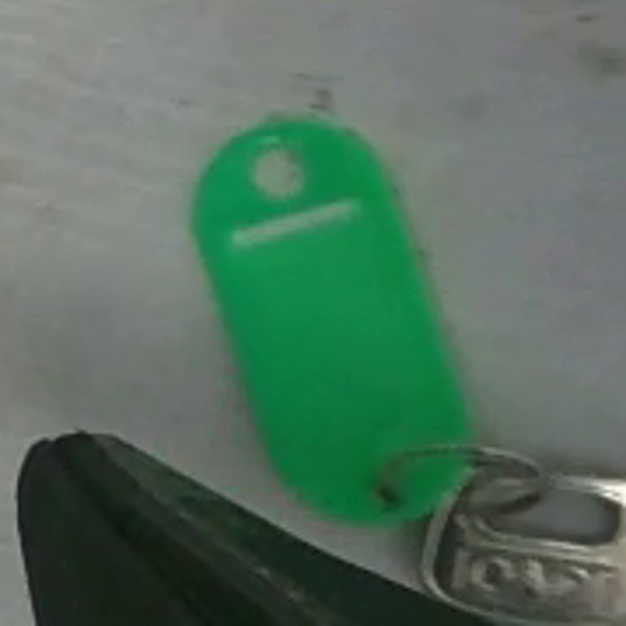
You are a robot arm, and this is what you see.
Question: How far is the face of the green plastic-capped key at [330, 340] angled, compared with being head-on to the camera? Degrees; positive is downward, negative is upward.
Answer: 13

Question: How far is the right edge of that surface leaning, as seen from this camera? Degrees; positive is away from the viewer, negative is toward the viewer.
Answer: -2

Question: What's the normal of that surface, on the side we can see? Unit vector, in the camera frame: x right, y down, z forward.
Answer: x=-0.04, y=0.20, z=-0.98

